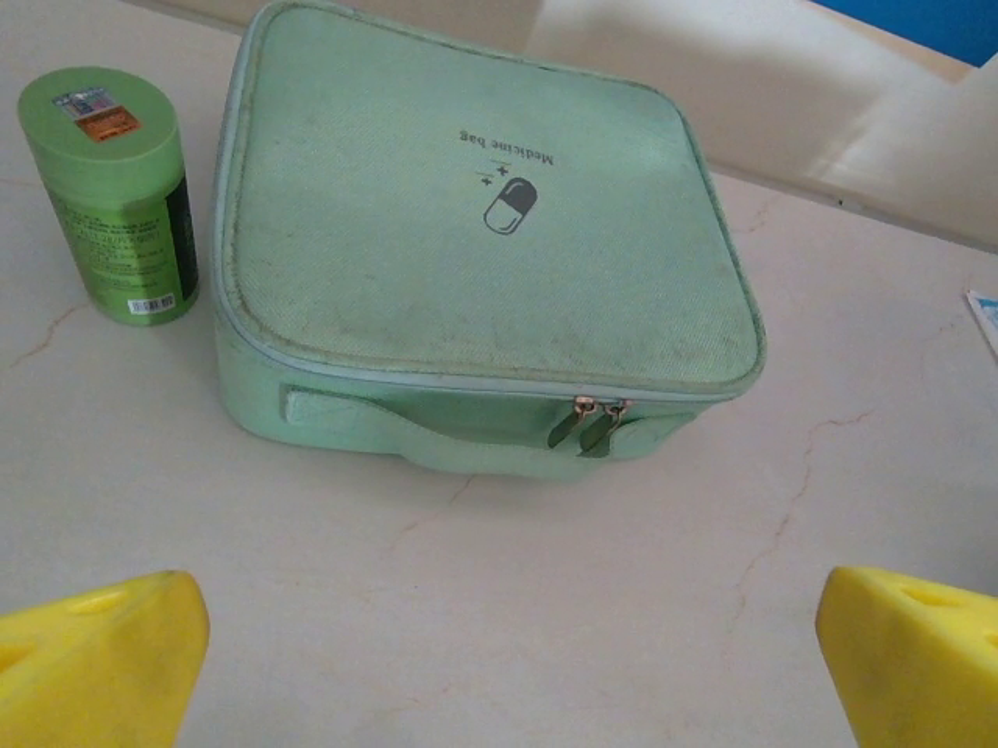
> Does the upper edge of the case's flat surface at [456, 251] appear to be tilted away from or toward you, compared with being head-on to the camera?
Away.
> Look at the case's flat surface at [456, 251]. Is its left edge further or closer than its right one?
Closer.
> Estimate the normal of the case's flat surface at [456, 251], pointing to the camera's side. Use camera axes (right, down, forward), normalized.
x=0.32, y=-0.47, z=-0.82
